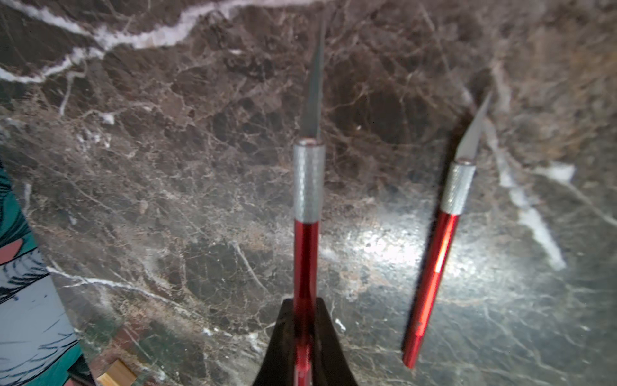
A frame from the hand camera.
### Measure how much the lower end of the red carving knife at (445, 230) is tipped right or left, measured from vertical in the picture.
left by 16 deg

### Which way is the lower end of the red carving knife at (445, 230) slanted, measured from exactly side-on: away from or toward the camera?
away

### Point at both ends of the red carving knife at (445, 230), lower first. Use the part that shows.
(406, 366) and (484, 93)

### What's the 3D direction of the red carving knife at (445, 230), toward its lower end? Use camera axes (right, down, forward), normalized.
(-0.04, 0.92, 0.38)

